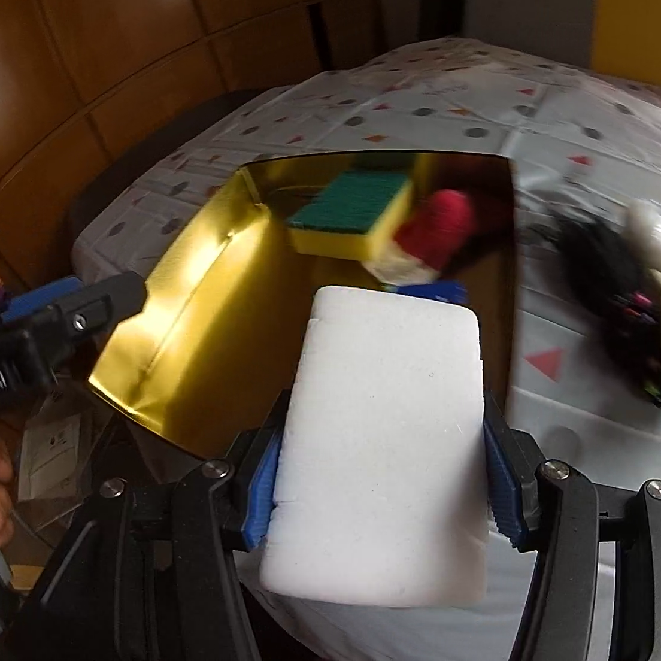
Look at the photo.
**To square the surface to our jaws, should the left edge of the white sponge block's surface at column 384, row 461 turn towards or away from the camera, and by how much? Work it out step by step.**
Normal (right, down, forward): [0.00, -0.56, -0.83]
Line between the fingertips: [0.99, 0.01, -0.14]
Result: Turn it away from the camera by 7°

